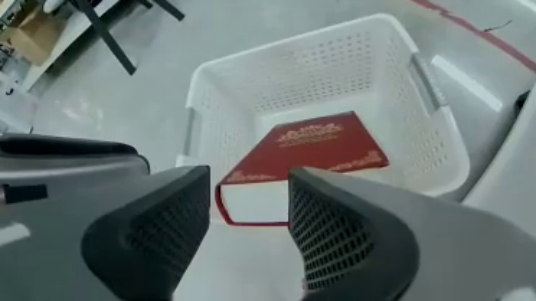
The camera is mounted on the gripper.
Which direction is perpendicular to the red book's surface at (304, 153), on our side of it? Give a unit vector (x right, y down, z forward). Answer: (-0.23, -0.93, -0.30)
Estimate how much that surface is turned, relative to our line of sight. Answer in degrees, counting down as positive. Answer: -70
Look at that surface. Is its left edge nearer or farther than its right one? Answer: Farther.
